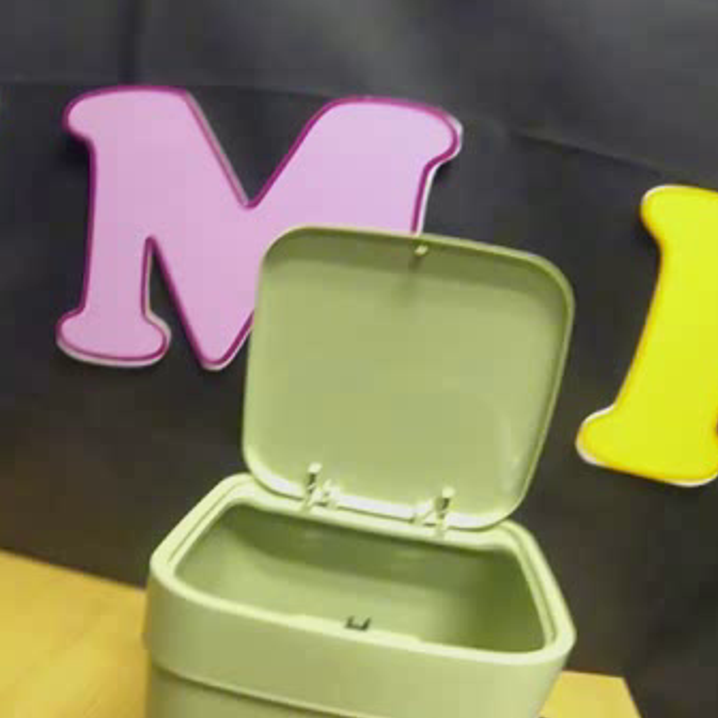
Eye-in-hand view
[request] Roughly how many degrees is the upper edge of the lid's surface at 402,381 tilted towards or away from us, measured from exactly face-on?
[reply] Towards us by 16°
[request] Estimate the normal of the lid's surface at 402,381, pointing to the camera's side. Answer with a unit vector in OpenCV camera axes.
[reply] x=-0.11, y=0.24, z=-0.96
